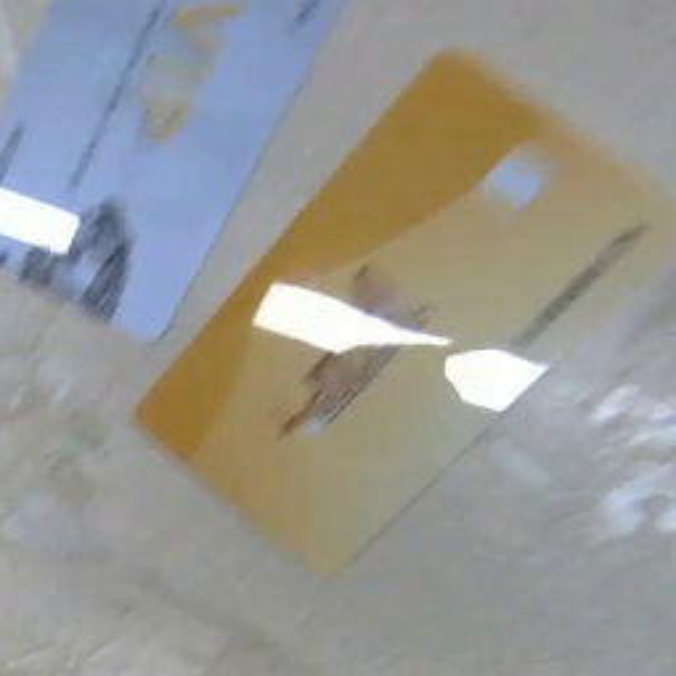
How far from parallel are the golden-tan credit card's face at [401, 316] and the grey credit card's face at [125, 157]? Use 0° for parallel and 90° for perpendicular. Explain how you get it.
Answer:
Normal (right, down, forward): x=-0.01, y=-0.06, z=-1.00
Other normal: x=-0.01, y=-0.06, z=-1.00
Result: 0 deg.
